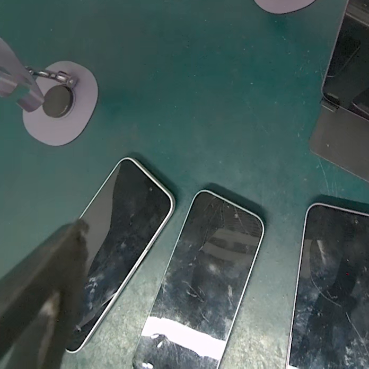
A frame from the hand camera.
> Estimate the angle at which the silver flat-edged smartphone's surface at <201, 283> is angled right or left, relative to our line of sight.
20 degrees left
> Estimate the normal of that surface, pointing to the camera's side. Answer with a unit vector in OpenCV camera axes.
x=-0.37, y=0.06, z=-0.93
